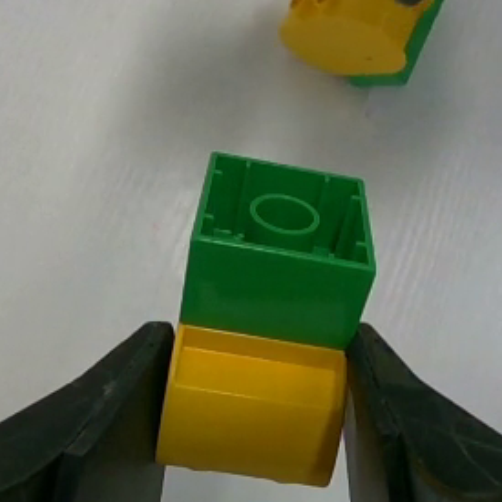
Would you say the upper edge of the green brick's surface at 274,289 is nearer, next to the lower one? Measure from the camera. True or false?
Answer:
True.
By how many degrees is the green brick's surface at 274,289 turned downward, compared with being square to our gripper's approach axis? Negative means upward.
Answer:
-14
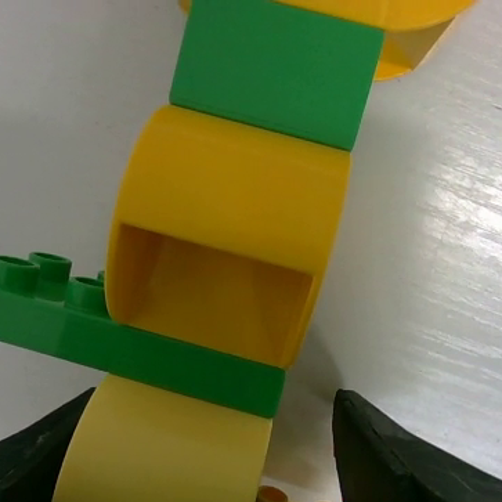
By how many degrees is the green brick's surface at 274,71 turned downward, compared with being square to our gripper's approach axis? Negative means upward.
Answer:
-42
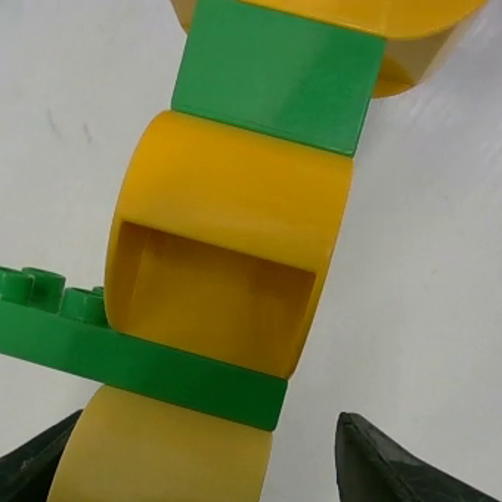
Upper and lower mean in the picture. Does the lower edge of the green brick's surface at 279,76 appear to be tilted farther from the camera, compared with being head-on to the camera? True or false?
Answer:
False.
